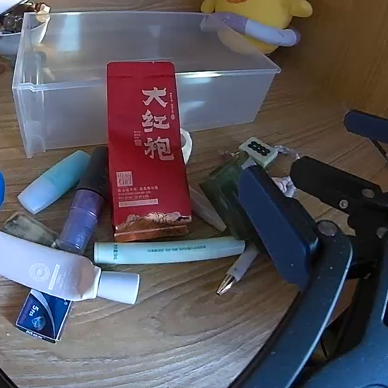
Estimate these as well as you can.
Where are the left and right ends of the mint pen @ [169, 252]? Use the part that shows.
[93, 254] and [245, 243]

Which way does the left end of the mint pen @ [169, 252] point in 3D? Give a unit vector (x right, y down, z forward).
(-0.95, 0.04, -0.31)

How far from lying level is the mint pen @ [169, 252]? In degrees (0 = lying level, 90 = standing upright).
0°

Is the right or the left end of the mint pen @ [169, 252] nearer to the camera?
left

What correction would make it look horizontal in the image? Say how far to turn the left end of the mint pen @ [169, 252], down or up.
turn it 4° up

